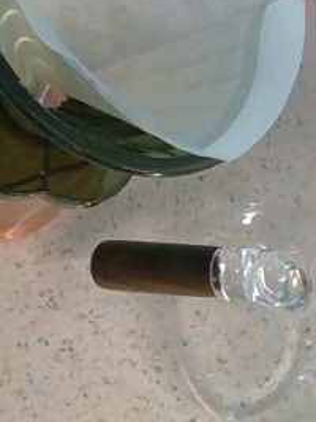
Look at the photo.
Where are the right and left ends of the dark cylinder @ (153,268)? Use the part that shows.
(217,272) and (90,265)
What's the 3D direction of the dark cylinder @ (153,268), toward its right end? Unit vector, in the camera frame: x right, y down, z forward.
(0.84, -0.01, -0.54)
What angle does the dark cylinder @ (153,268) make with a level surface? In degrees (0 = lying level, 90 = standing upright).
63 degrees.
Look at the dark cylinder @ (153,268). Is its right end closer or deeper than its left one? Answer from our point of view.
Closer.
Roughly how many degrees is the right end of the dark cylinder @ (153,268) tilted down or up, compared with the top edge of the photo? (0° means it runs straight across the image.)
3 degrees down.
